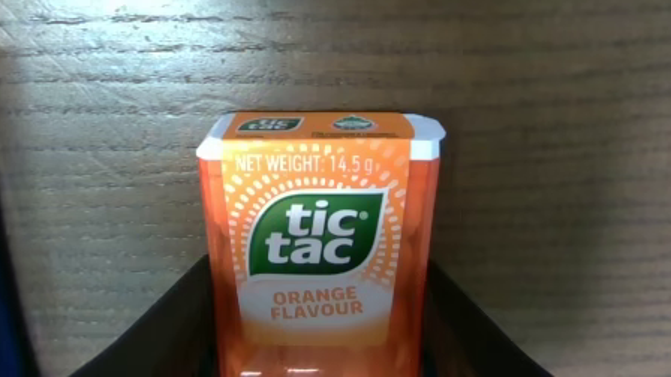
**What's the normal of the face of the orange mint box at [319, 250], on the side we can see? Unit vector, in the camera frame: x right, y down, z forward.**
[0.07, 0.34, -0.94]

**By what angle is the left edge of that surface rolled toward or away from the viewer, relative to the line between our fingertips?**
5 degrees toward.

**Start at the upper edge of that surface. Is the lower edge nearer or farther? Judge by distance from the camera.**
Farther.

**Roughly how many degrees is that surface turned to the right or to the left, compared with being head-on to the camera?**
2 degrees right.

